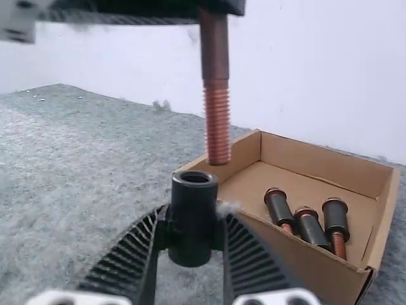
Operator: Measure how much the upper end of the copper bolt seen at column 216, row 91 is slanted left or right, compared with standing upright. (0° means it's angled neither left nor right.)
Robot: 6° left
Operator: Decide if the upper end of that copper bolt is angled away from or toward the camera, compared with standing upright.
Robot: away
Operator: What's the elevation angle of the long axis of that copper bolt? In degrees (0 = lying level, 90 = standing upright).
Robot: 79°
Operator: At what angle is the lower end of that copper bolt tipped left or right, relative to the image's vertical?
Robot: 2° right
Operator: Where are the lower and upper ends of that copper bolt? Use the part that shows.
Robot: column 219, row 165 and column 213, row 8
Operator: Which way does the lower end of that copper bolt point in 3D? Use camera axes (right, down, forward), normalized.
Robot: (0.05, 0.96, 0.27)
